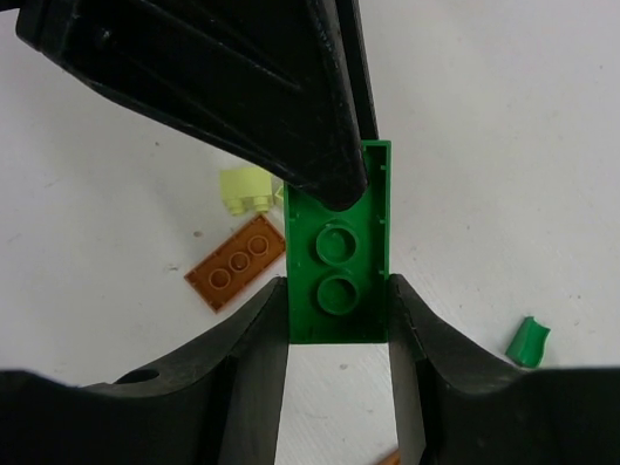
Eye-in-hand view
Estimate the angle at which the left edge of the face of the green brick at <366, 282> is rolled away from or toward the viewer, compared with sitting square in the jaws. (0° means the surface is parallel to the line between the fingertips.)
toward by 4 degrees
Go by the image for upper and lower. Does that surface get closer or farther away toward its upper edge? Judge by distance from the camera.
closer
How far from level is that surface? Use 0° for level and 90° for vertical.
21 degrees
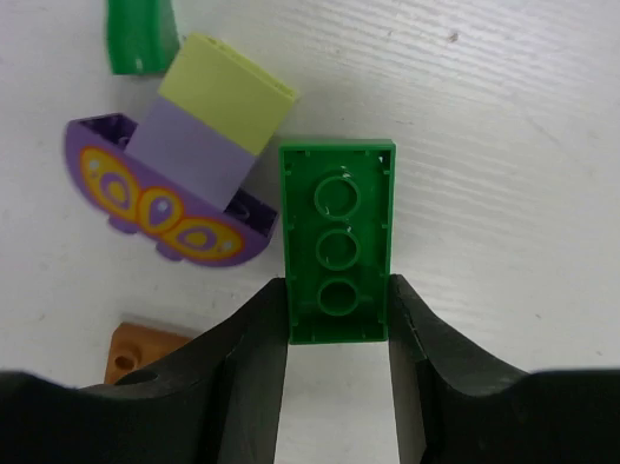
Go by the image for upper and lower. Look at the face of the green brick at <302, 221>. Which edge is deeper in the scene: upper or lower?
lower
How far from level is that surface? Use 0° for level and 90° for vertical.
5 degrees
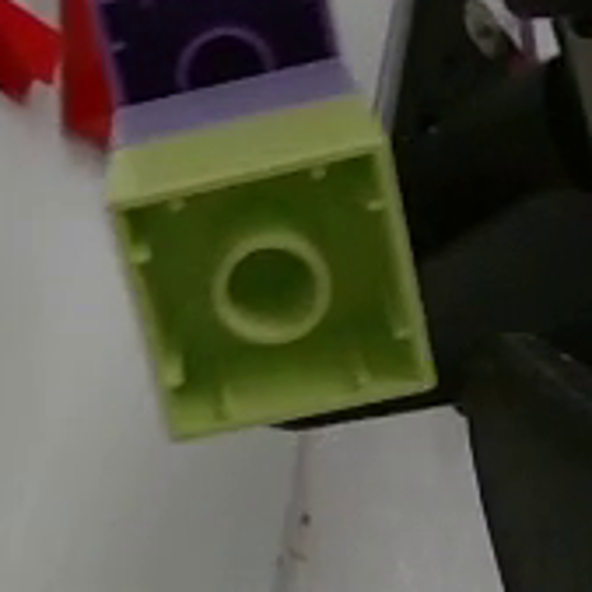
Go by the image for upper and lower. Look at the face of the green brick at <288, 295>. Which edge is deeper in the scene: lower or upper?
lower
